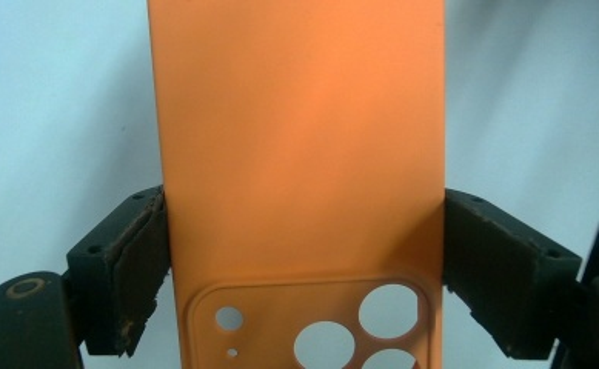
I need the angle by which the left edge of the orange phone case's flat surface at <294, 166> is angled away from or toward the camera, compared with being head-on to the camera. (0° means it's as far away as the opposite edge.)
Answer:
3 degrees toward the camera.
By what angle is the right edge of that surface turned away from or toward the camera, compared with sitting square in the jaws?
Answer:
0 degrees.
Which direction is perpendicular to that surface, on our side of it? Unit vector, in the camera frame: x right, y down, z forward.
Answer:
[0.07, 0.08, -0.99]
